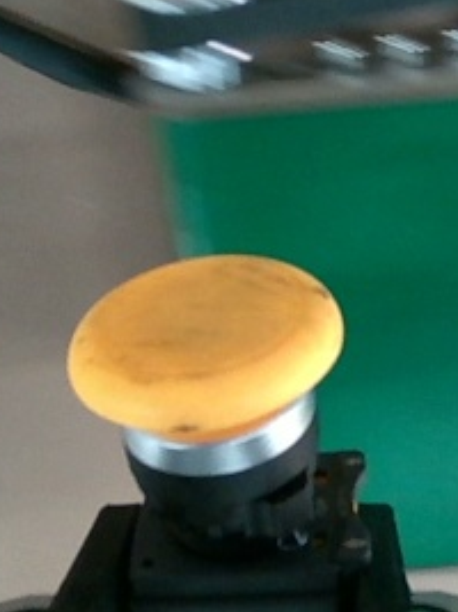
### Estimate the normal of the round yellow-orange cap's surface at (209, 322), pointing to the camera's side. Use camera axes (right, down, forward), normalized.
x=-0.08, y=-0.79, z=-0.61

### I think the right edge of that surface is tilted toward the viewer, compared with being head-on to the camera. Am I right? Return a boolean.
true

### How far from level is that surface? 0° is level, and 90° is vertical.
86°

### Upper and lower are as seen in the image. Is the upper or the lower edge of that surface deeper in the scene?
upper

